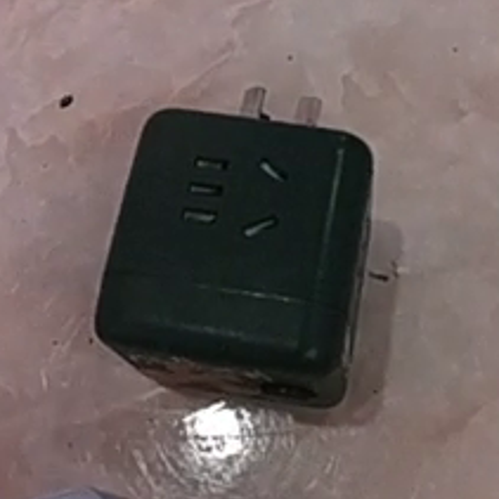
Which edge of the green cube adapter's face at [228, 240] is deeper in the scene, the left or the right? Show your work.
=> Normal (right, down, forward): x=-0.13, y=-0.32, z=-0.94
Result: The left edge
